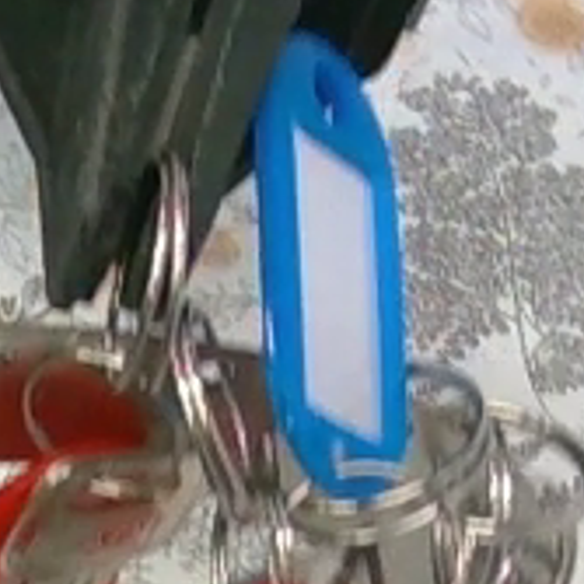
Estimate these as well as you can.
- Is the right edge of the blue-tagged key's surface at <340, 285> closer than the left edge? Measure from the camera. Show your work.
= Normal (right, down, forward): x=0.71, y=-0.31, z=-0.64
Result: No.
